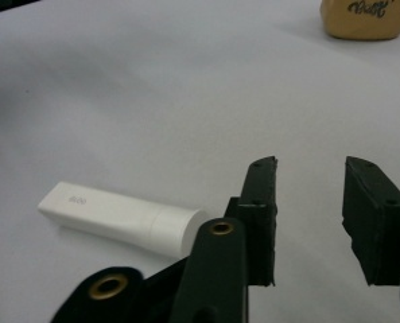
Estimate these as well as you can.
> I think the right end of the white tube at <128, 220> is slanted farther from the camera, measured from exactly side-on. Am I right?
No.
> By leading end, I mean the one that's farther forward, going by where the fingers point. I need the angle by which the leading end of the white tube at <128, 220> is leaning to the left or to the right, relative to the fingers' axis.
To the left by 73°.
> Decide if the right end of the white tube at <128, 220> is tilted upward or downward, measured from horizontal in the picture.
Downward.
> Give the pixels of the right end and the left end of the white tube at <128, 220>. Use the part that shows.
<200, 239> and <41, 198>
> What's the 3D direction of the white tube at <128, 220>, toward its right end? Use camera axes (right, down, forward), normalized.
x=0.84, y=0.16, z=-0.51
